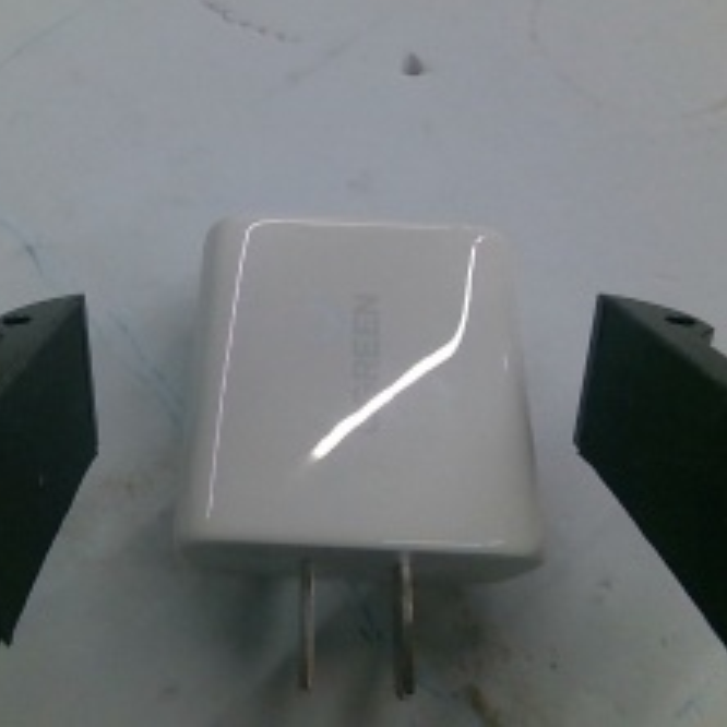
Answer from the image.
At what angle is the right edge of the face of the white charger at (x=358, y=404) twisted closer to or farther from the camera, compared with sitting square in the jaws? 0°
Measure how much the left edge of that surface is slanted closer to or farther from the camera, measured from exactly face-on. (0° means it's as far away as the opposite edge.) closer to the camera by 7°
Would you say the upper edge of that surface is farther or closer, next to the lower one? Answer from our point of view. farther
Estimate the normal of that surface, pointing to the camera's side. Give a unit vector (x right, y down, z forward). [0.12, -0.39, -0.91]
